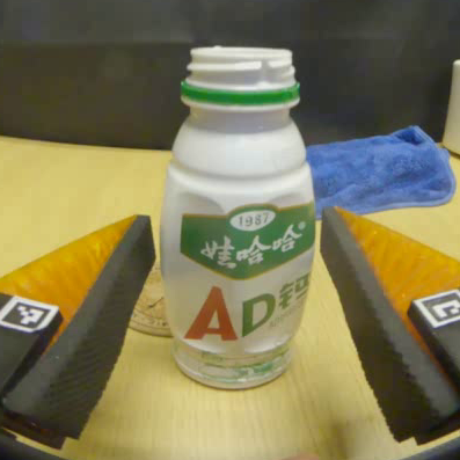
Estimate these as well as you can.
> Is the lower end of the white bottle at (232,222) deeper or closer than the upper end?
deeper
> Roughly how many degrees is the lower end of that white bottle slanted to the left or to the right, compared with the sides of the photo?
4 degrees left
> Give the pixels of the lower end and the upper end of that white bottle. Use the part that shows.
(220,386) and (242,47)
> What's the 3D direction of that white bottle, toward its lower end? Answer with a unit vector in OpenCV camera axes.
(-0.05, 0.88, 0.46)
